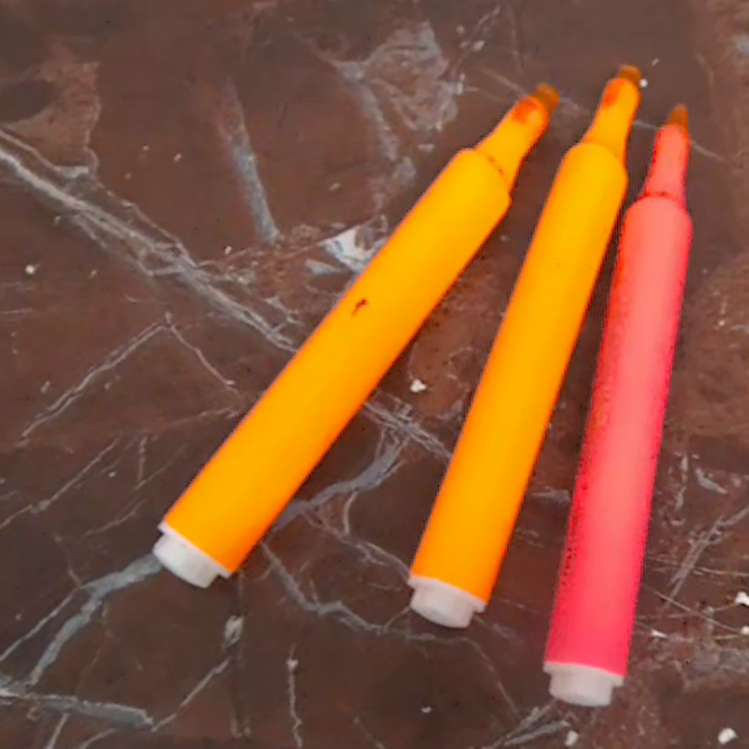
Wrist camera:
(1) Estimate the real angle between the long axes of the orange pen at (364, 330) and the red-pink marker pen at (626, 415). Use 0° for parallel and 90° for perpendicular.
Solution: 24°
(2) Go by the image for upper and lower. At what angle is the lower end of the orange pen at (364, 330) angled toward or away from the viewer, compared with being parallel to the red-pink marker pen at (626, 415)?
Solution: Away from the viewer by 8°
